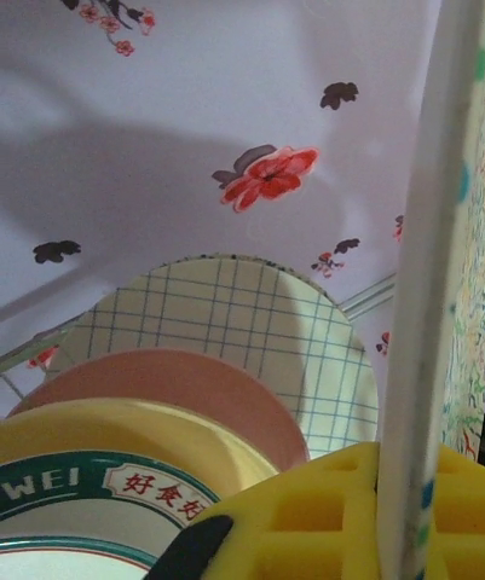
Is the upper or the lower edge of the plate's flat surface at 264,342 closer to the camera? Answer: Upper.
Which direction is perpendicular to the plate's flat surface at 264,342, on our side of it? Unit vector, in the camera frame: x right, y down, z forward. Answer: x=-0.04, y=0.10, z=-0.99
